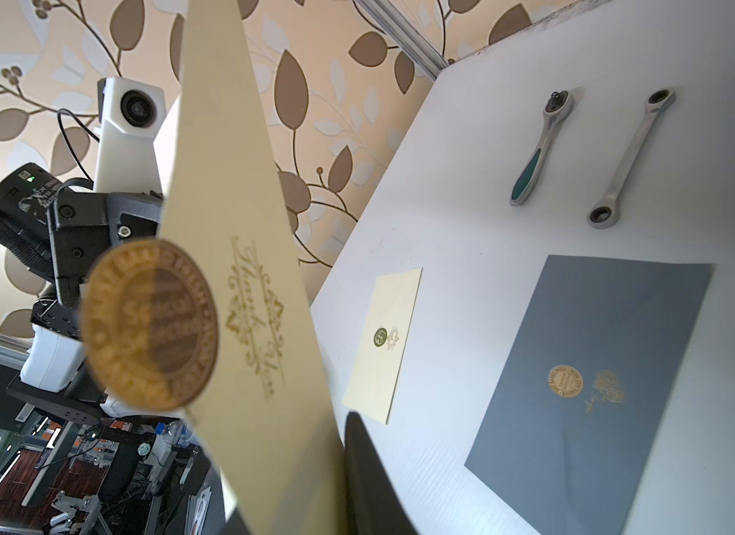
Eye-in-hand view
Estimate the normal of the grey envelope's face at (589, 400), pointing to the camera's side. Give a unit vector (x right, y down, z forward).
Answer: x=-0.75, y=-0.44, z=-0.49
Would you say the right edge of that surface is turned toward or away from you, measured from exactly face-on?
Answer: Toward me
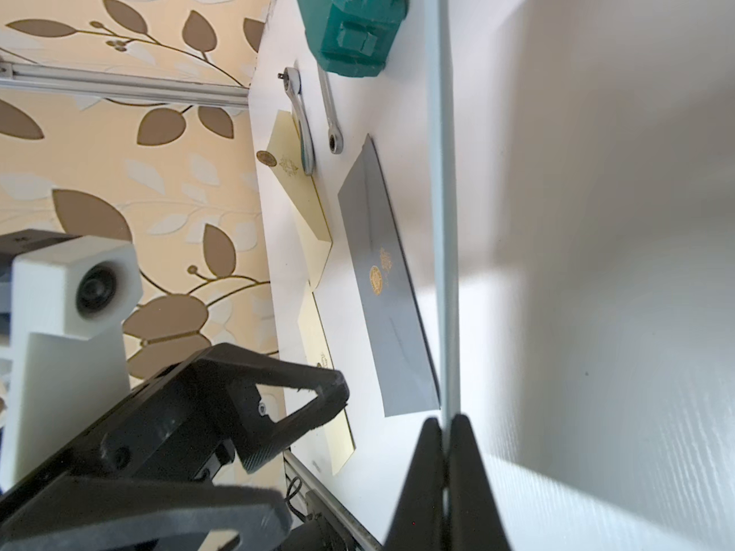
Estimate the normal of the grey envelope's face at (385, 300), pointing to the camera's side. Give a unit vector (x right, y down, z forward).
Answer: x=-0.91, y=0.15, z=-0.38
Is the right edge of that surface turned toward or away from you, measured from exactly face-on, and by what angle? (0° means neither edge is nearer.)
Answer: 65° toward me
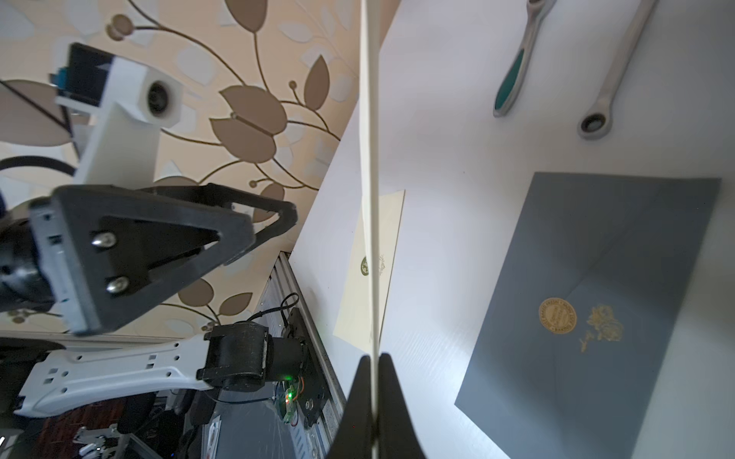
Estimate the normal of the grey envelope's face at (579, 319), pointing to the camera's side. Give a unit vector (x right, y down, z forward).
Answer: x=-0.77, y=-0.28, z=-0.57
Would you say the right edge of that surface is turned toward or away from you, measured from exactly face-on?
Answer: Toward me
